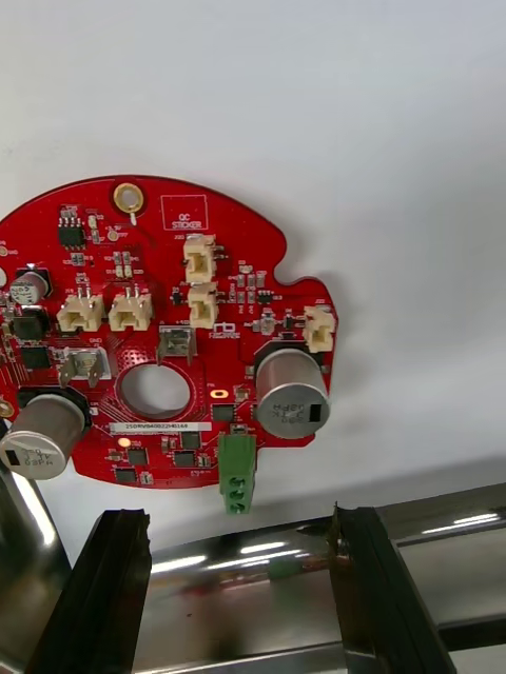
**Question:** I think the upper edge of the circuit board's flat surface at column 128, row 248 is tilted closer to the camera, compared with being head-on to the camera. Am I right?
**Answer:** Yes.

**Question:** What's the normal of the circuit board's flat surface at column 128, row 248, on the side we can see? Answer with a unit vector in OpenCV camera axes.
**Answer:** (0.04, 0.49, -0.87)

